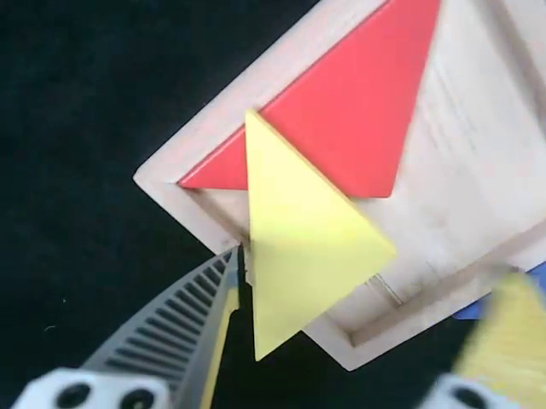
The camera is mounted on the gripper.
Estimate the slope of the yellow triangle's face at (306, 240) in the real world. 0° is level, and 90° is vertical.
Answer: 7°
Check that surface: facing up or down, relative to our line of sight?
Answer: Down
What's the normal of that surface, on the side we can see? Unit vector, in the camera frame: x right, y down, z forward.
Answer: x=-0.03, y=0.38, z=-0.93
